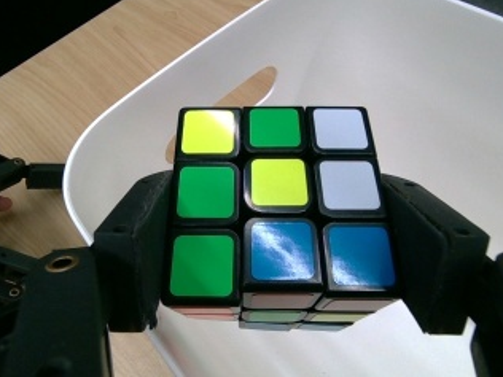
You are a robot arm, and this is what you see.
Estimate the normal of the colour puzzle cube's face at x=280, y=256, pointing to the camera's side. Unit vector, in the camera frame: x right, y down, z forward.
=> (0.00, -0.45, -0.90)
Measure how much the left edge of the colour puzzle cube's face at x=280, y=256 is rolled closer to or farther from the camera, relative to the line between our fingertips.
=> 2 deg farther
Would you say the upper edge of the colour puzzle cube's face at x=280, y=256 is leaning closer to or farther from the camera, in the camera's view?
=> farther
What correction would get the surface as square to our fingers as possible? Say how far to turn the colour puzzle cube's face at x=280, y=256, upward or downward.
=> turn it 45 deg down
